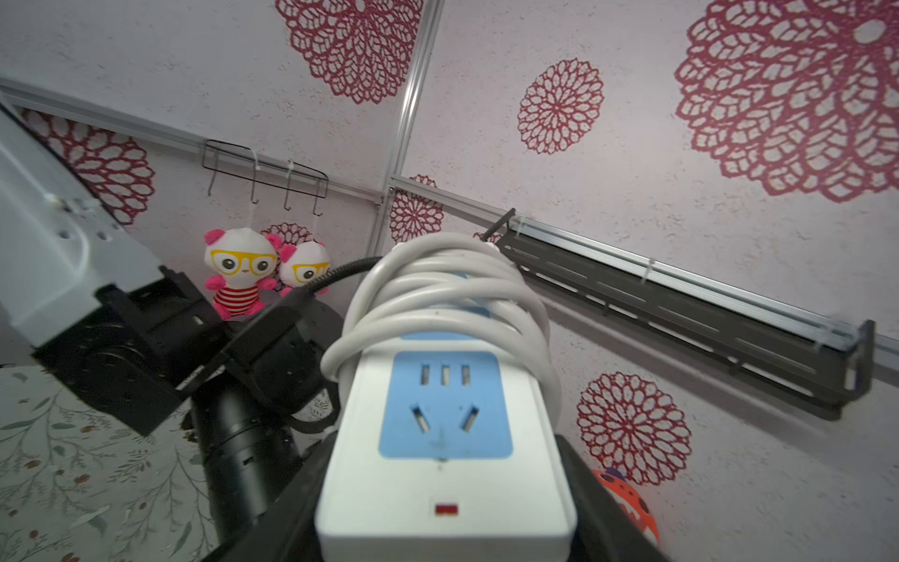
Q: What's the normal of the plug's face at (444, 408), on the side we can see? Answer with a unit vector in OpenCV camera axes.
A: (0.07, -0.80, -0.59)
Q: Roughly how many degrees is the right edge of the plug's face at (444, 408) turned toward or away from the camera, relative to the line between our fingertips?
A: 3° away
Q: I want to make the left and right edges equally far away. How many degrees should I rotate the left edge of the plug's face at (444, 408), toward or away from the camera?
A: turn it 4° away from the camera
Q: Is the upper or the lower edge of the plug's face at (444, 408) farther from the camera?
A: upper
